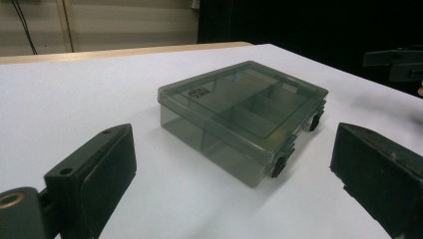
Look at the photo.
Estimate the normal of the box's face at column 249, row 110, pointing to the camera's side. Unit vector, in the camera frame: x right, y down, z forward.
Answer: (0.15, -0.85, -0.51)
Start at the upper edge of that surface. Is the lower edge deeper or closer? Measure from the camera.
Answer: Closer
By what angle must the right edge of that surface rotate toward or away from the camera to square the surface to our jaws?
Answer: Turn it toward the camera by 9 degrees
